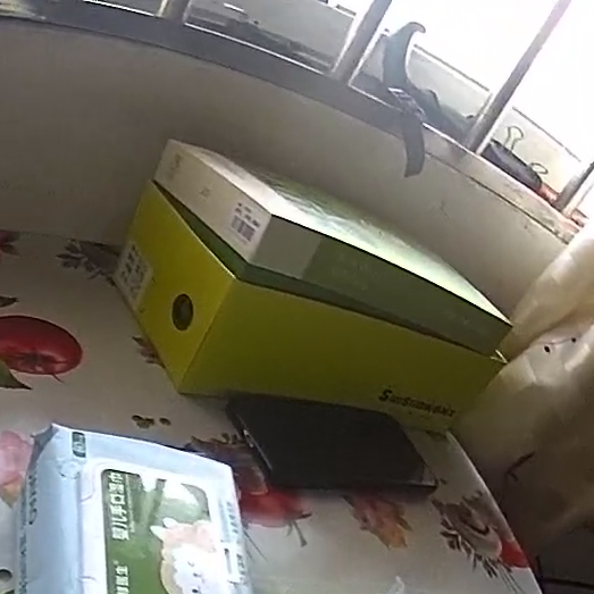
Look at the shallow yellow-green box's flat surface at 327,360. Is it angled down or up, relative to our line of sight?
down
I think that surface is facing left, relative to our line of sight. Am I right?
no
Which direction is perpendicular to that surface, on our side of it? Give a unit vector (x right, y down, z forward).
[0.42, 0.59, -0.69]
